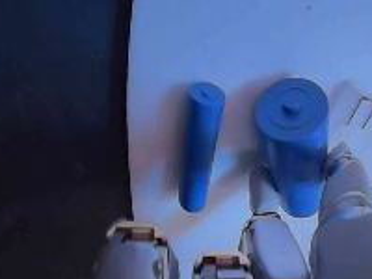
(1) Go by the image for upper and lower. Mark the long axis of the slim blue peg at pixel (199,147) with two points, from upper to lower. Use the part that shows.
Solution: (209,83) and (193,211)
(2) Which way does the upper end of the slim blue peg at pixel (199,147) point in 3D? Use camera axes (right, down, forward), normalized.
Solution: [0.09, -0.80, -0.59]
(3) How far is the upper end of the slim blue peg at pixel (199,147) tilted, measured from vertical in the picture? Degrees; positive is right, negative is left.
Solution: 7
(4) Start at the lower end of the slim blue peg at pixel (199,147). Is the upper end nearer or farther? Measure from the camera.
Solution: nearer
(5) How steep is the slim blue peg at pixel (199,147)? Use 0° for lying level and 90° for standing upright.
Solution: 0 deg
